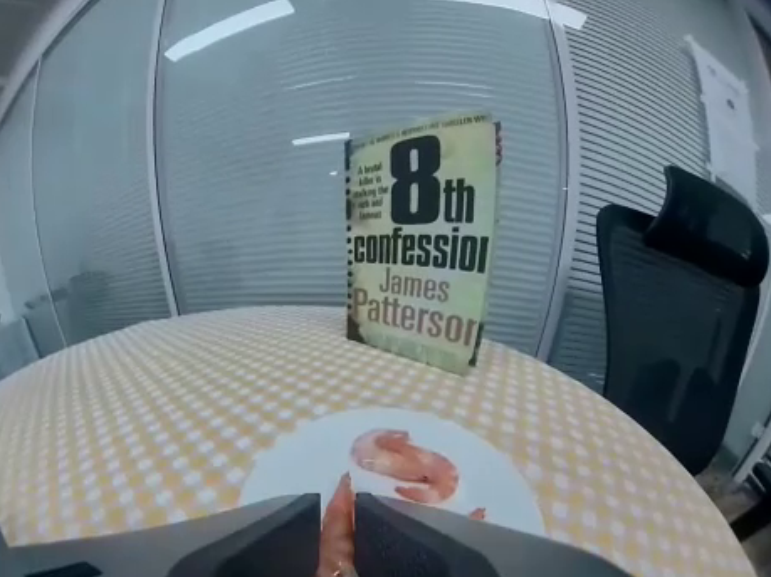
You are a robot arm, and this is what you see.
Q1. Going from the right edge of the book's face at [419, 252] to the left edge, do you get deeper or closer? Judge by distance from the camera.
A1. Deeper.

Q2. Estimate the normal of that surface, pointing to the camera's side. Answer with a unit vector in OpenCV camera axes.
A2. (-0.57, 0.09, -0.82)

